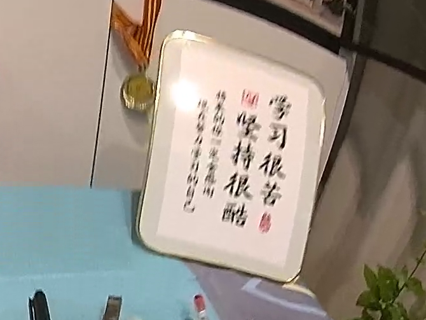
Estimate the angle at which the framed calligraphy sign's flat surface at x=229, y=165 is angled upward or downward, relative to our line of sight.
upward by 6 deg

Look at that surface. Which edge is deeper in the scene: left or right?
the right edge

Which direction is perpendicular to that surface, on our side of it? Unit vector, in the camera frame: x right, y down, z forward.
(0.28, -0.11, -0.95)

